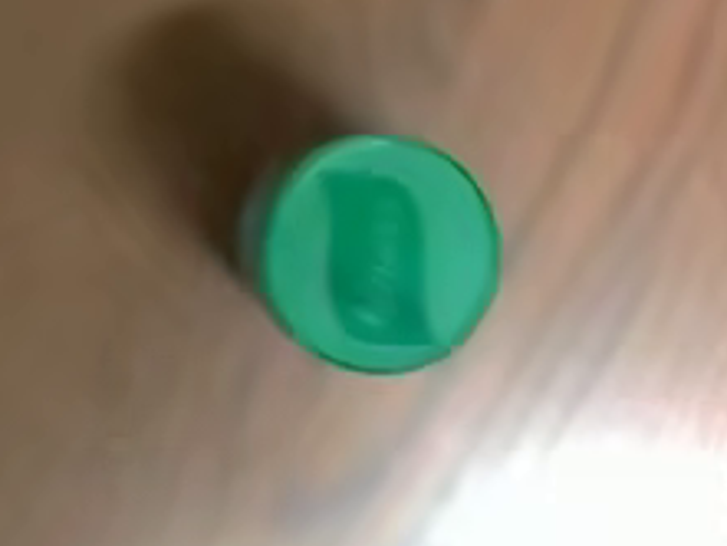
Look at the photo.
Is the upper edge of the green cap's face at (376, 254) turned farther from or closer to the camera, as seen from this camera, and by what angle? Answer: Closer by 3 deg
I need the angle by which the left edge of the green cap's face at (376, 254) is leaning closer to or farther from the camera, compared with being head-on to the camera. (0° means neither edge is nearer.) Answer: Closer by 12 deg
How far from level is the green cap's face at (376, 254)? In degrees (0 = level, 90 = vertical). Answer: 2 deg
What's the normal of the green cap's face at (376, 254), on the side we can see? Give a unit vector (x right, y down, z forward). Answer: [0.19, 0.06, -0.98]
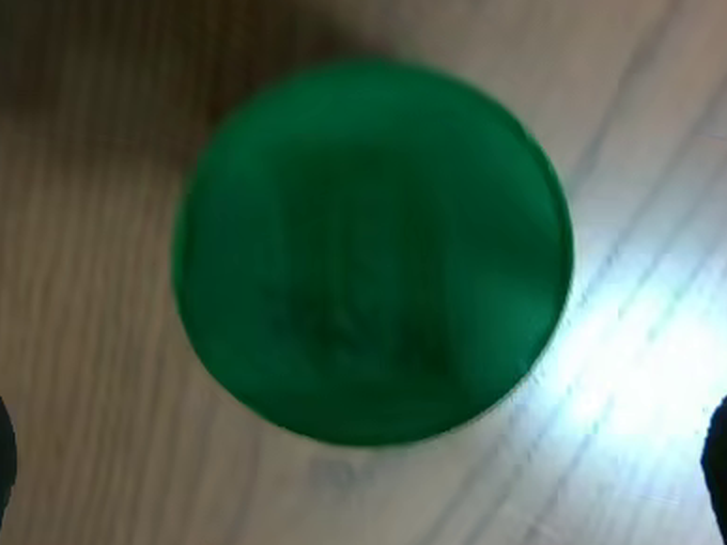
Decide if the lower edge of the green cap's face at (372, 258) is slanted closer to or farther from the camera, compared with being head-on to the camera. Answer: Farther
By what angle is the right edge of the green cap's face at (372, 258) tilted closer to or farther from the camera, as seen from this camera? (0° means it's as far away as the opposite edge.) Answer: Farther by 3 deg
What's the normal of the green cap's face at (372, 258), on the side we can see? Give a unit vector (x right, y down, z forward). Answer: [0.04, 0.24, -0.97]
